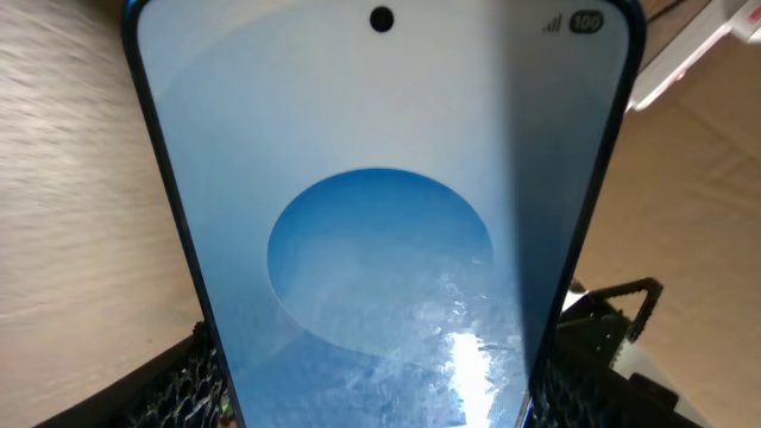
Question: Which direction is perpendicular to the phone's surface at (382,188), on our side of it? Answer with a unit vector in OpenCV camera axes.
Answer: x=-0.02, y=0.43, z=-0.90

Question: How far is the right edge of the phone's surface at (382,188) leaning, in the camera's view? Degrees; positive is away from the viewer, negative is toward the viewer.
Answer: -1

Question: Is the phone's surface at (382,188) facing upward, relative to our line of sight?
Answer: no

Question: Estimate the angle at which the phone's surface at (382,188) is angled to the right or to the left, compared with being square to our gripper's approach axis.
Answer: 0°

